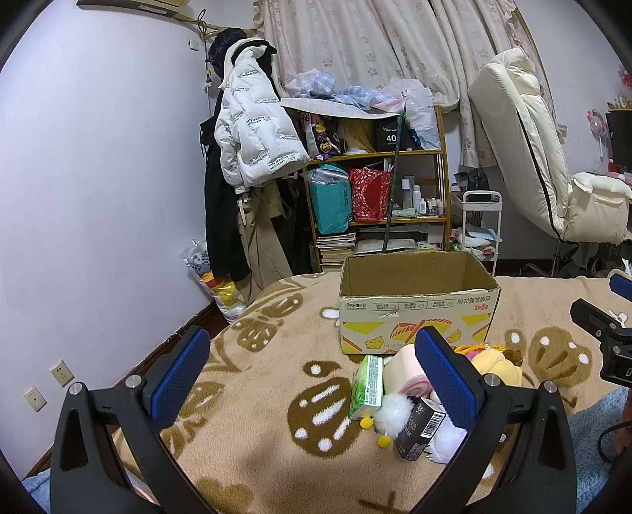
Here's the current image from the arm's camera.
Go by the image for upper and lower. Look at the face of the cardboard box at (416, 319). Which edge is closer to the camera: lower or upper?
the upper edge
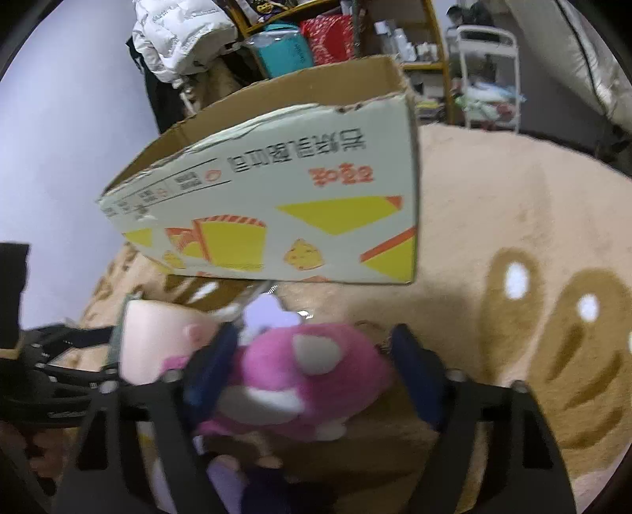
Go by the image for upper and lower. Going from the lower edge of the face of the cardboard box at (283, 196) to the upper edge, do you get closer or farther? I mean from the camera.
closer
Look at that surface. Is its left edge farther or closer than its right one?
farther
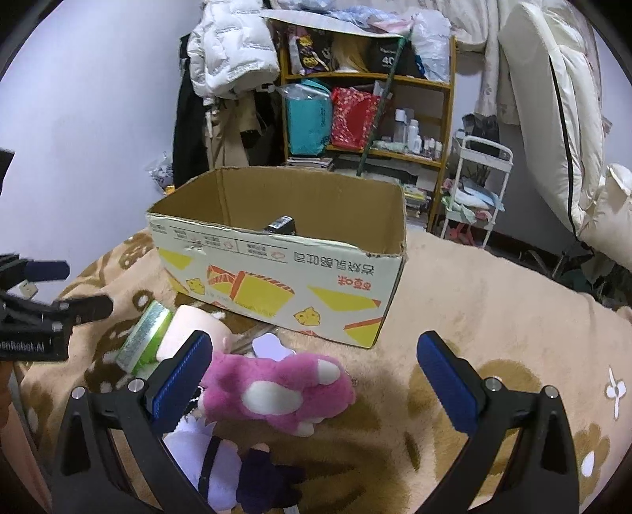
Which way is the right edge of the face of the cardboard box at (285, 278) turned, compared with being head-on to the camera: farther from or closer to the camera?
closer to the camera
